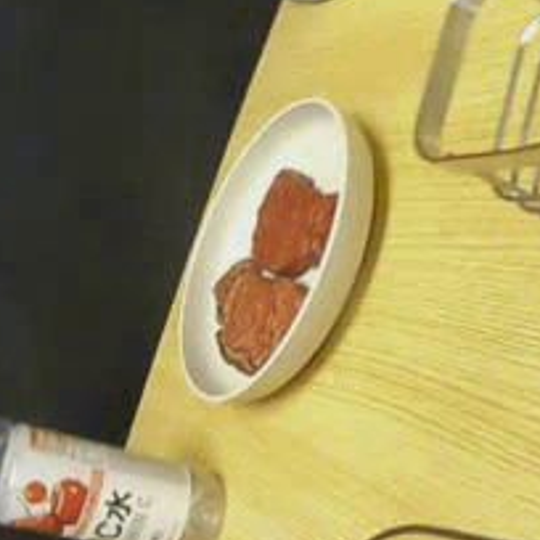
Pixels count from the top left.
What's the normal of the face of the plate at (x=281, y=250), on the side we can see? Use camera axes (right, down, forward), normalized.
(-0.84, -0.29, -0.46)

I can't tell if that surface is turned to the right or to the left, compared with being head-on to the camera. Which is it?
to the left

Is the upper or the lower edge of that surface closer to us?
the lower edge

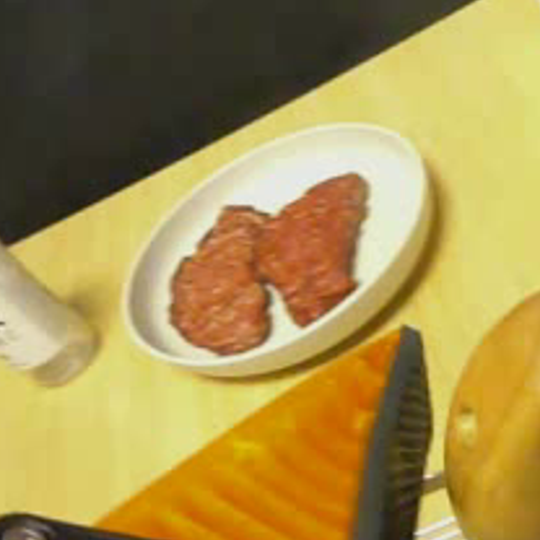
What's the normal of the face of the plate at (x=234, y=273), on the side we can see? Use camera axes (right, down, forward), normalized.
(-0.56, -0.60, -0.57)

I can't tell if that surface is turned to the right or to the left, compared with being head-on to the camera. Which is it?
to the left

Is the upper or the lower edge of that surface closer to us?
the lower edge

